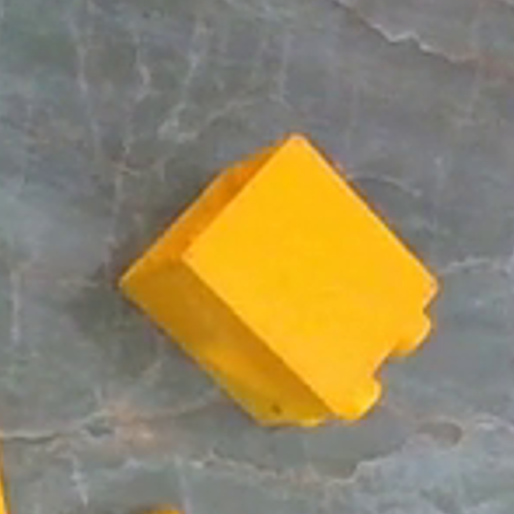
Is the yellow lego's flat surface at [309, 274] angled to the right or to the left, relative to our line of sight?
To the right.
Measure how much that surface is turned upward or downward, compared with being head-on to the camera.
Upward by 9 degrees.
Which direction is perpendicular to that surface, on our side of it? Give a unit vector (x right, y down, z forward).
x=0.42, y=-0.15, z=-0.89
